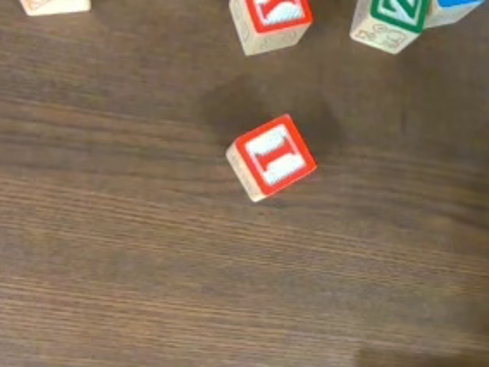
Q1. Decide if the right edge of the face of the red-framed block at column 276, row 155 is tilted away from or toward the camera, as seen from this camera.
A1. away

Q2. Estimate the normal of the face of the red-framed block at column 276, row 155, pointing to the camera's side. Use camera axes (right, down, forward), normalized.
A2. [0.15, -0.11, -0.98]

